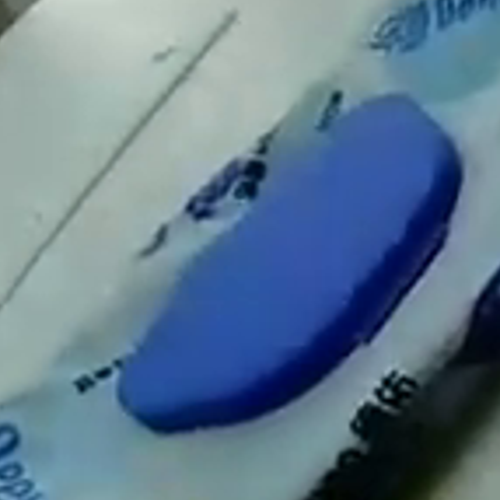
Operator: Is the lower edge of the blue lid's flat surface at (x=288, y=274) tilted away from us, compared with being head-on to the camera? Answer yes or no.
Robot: no
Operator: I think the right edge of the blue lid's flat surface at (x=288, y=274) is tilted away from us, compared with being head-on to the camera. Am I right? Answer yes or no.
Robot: no
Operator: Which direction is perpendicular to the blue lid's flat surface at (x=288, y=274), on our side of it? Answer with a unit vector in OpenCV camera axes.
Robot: (-0.61, -0.64, -0.46)
